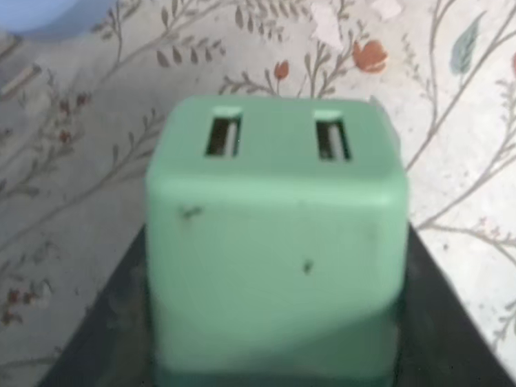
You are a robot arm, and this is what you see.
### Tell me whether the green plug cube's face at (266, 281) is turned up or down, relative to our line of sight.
down

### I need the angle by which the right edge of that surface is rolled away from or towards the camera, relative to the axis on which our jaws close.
2 degrees towards

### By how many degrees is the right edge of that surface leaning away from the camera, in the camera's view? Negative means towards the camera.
-3

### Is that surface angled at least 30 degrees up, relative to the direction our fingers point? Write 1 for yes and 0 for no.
0

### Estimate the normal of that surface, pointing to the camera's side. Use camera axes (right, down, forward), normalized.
(-0.05, 0.59, -0.80)

